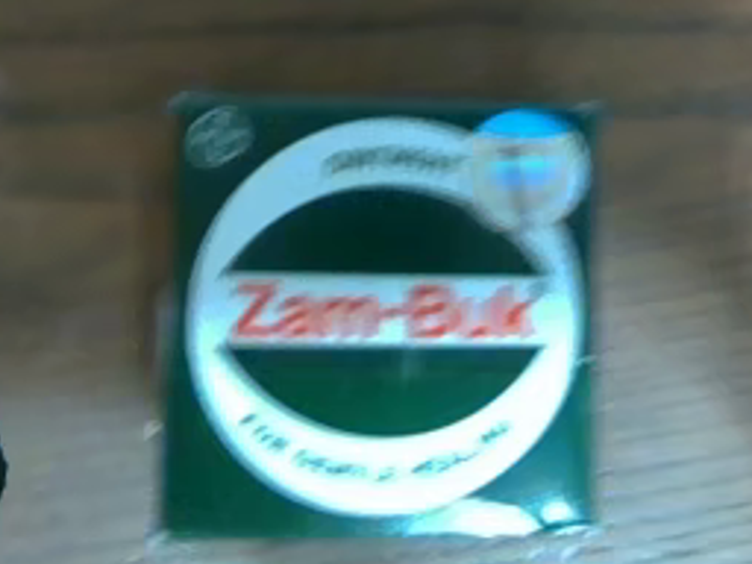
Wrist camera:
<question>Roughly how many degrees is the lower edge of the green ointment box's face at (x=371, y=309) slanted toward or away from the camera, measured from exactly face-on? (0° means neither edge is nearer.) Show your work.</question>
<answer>Normal (right, down, forward): x=0.02, y=0.09, z=-1.00
Result: Away from the camera by 7 degrees</answer>
